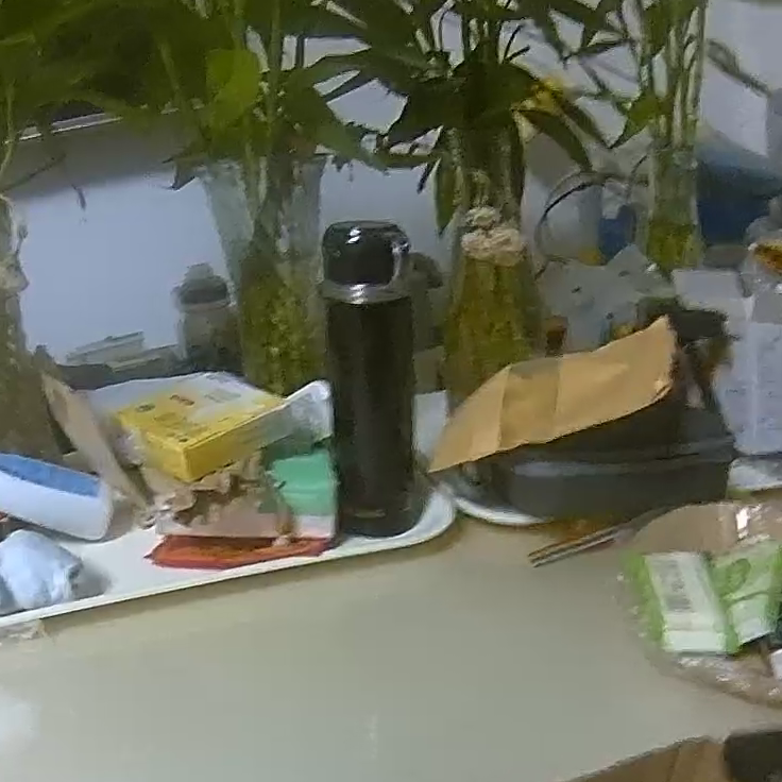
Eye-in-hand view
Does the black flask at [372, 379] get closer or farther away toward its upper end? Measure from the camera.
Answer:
closer
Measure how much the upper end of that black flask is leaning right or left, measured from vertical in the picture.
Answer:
left by 3°
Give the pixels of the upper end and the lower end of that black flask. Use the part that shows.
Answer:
[362, 221] and [378, 540]
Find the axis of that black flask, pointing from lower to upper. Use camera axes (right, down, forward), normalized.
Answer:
x=-0.02, y=-0.94, z=-0.35
